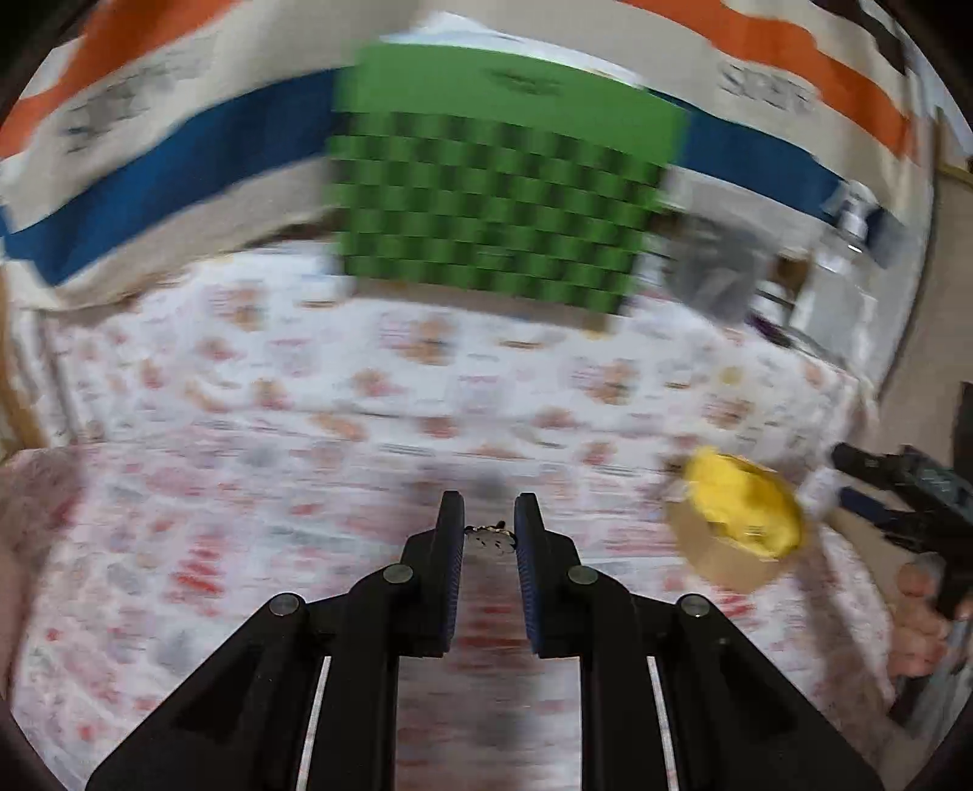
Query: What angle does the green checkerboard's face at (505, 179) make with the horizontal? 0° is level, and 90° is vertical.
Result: 87°
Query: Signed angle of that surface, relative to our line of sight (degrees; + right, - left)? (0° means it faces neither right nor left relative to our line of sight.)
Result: 4
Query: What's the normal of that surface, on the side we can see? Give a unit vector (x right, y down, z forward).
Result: (0.02, 0.60, -0.80)
